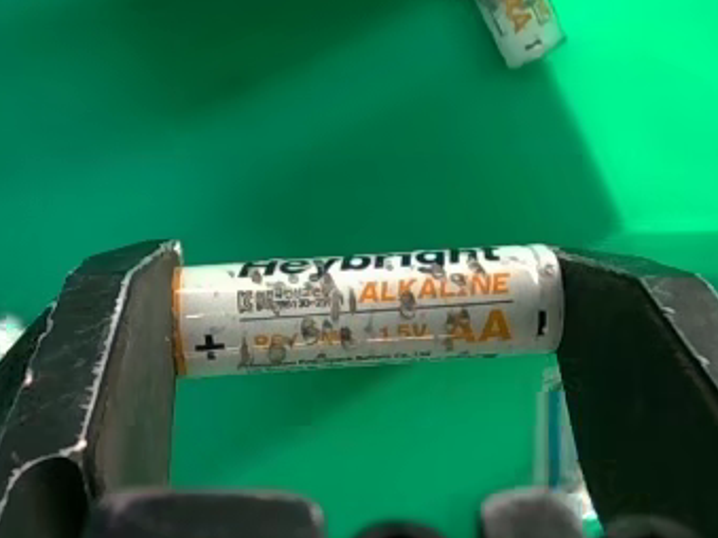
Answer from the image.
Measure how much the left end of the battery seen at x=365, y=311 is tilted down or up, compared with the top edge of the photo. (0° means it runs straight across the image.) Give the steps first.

Ends: left x=174, y=323; right x=563, y=298
Result: 4 deg down

